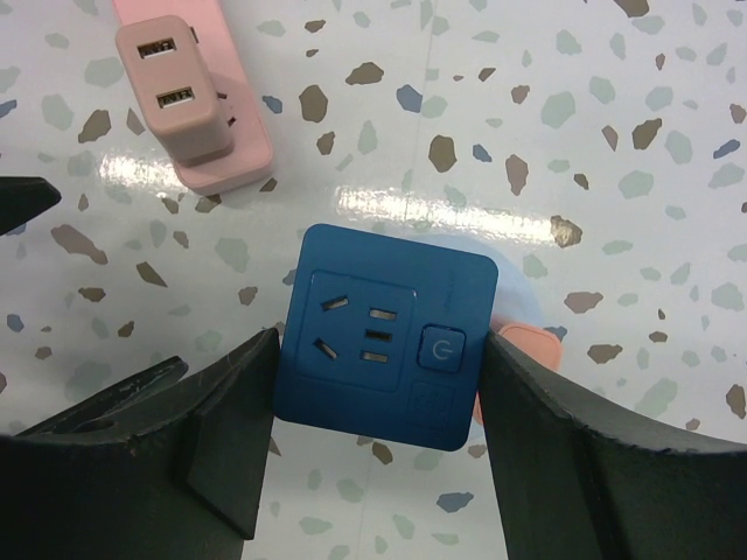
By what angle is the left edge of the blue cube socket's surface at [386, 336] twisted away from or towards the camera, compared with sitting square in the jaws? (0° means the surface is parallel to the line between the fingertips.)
towards by 1 degree

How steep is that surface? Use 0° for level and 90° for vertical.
4 degrees

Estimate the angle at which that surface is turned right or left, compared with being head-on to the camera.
right by 1 degree

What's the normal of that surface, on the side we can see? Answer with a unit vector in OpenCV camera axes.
x=-0.01, y=-0.03, z=-1.00

